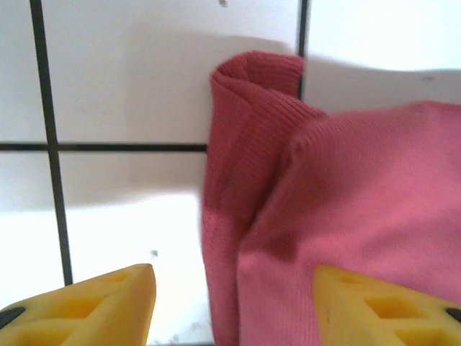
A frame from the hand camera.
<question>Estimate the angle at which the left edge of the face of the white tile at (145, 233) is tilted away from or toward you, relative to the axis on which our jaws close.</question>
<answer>Toward by 6°</answer>
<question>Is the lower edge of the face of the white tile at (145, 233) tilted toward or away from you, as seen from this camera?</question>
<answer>Away</answer>
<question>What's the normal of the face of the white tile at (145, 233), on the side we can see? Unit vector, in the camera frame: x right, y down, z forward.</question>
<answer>(0.11, 0.22, -0.97)</answer>
